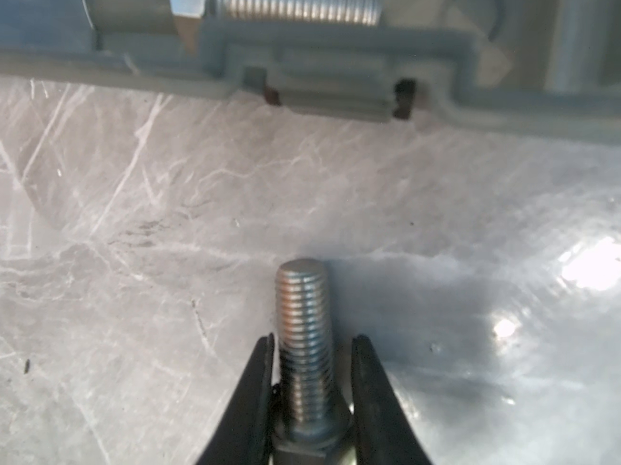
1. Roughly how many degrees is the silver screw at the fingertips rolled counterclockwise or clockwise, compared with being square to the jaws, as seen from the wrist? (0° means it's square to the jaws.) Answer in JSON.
{"direction": "CCW", "degrees": 5}
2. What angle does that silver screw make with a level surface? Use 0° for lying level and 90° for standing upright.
8°
